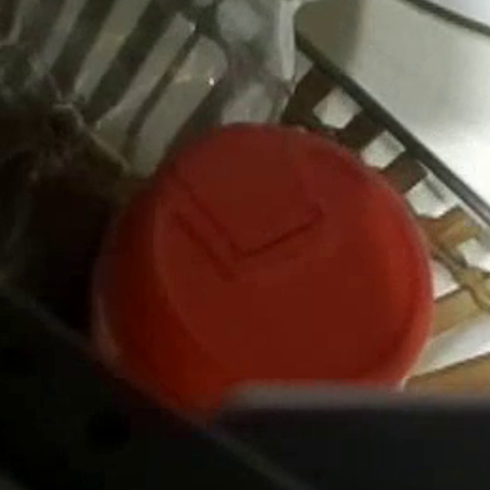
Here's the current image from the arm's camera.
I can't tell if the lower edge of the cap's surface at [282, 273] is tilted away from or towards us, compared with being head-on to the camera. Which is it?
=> towards
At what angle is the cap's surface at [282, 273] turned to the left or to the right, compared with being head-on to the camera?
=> 18° right
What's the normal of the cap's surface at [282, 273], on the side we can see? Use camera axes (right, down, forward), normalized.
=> [0.25, -0.47, -0.85]
